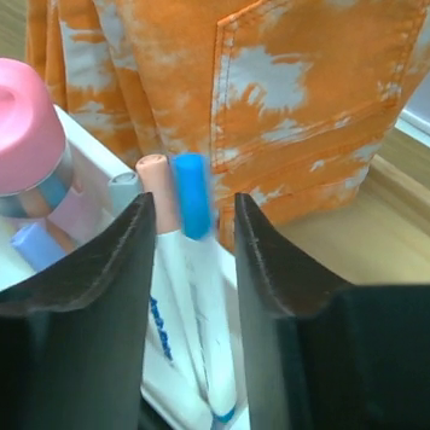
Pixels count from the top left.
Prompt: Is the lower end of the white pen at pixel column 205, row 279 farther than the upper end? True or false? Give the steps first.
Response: Ends: lower column 227, row 421; upper column 186, row 154
Axis, upper to lower (right, down, forward): x=0.12, y=0.86, z=0.50
Result: True

